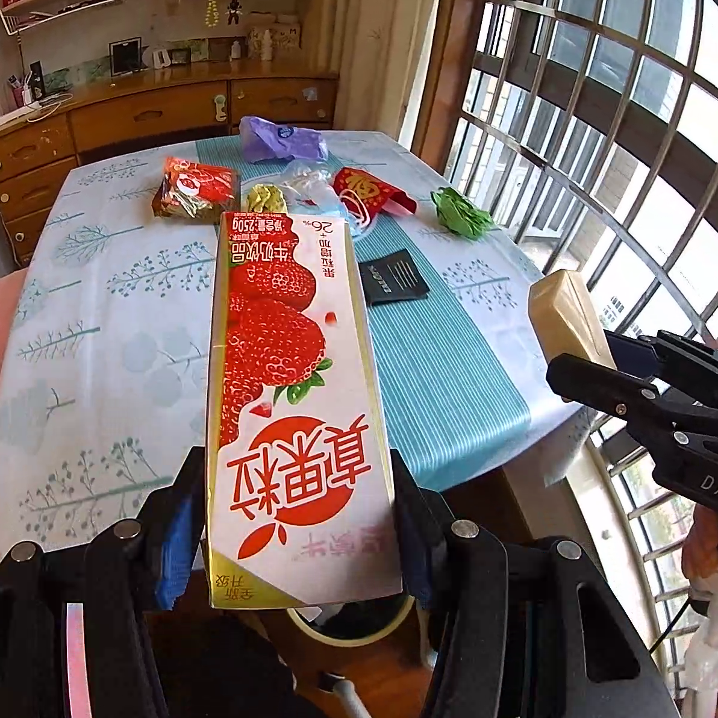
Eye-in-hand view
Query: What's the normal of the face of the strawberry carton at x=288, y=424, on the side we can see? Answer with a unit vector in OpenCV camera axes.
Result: x=0.29, y=-0.46, z=-0.84
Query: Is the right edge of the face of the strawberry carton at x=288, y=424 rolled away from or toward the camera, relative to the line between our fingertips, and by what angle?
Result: Away from the camera by 7 degrees.
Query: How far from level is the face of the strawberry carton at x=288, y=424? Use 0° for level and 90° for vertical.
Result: 11 degrees.
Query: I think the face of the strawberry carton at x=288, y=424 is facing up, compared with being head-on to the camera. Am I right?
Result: Yep.
